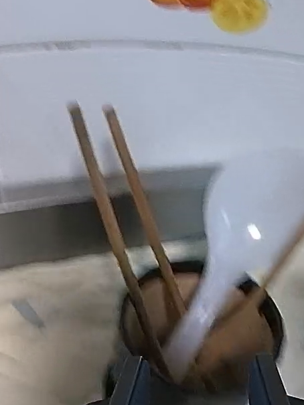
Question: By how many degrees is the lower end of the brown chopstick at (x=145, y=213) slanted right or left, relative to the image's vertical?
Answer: 20 degrees right

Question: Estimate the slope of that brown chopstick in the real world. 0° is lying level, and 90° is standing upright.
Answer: 46 degrees

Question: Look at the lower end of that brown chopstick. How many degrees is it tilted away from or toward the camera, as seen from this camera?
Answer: 5 degrees away

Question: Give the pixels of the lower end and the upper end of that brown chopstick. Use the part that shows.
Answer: (x=184, y=321) and (x=108, y=105)

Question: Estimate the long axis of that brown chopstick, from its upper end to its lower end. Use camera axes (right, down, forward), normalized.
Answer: [0.33, 0.94, 0.05]

